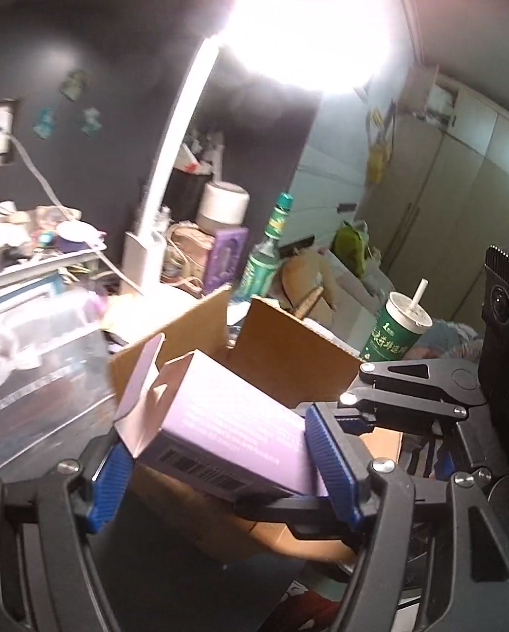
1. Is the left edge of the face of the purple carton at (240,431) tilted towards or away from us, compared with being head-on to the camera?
towards
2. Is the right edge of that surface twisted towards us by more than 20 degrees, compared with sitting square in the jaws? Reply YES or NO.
NO
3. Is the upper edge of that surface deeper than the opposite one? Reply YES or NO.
YES
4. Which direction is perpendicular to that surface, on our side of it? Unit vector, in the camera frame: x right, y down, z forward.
x=0.62, y=-0.58, z=-0.53
